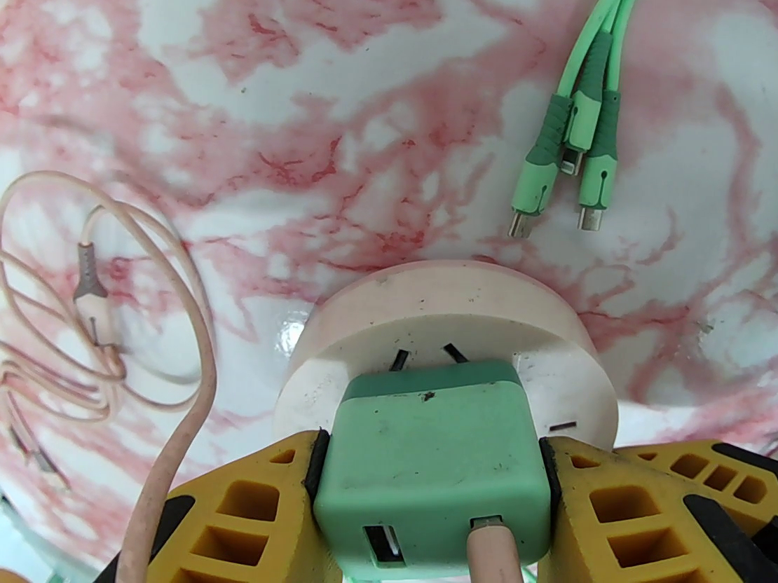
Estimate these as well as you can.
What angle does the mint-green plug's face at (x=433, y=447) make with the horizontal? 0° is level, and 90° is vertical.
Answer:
86 deg
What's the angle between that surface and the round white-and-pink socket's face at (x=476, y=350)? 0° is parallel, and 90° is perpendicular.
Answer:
85 deg
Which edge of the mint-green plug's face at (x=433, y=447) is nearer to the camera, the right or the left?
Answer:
the right edge
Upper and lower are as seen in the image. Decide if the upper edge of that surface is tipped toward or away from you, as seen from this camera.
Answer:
away from me
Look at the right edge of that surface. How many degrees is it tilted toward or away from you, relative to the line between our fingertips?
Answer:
8 deg toward me
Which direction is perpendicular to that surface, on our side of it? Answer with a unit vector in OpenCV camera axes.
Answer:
x=-0.15, y=-0.92, z=-0.37
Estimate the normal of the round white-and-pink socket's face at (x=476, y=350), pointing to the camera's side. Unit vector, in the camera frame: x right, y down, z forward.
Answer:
x=-0.05, y=0.46, z=-0.88
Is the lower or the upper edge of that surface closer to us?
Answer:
the upper edge
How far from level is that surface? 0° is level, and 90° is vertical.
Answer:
3 deg
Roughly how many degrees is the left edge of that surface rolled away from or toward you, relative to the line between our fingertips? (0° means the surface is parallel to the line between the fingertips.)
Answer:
1 deg away from me
